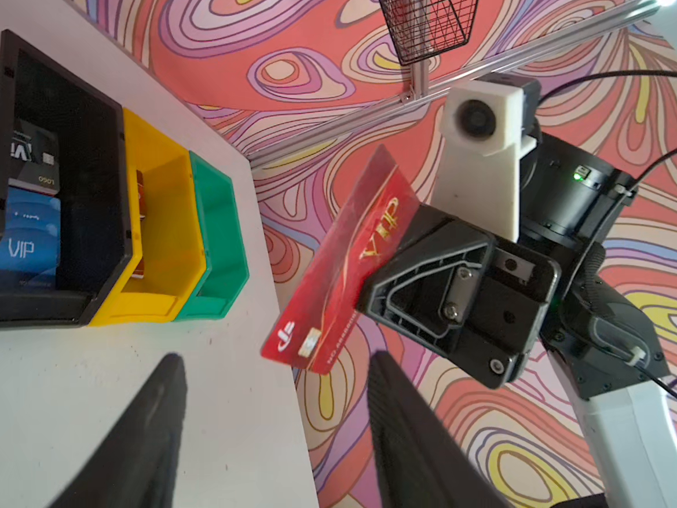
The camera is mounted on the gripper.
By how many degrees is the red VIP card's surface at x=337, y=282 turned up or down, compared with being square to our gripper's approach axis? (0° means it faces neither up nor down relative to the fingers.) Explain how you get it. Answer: Normal (right, down, forward): x=0.74, y=0.39, z=-0.55
Fingers: x=-0.14, y=-0.64, z=0.75
Result: 8° up
